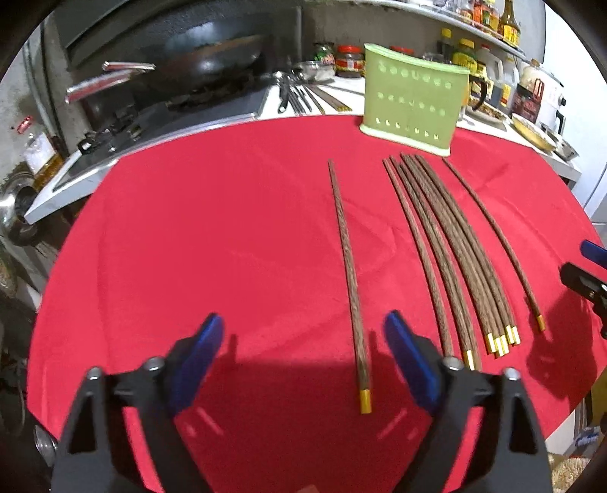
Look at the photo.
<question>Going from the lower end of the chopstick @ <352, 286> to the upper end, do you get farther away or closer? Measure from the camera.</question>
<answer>Farther away.</answer>
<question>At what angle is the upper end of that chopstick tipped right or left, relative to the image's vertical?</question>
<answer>Left by 8 deg.</answer>
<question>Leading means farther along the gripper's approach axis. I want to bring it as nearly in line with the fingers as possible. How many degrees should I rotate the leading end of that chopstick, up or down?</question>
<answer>Turn it down by 40 deg.</answer>
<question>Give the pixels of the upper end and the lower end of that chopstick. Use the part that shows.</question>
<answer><329, 160> and <366, 413></answer>
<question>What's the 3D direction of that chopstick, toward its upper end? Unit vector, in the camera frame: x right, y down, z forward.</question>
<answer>[-0.03, -0.80, 0.61]</answer>
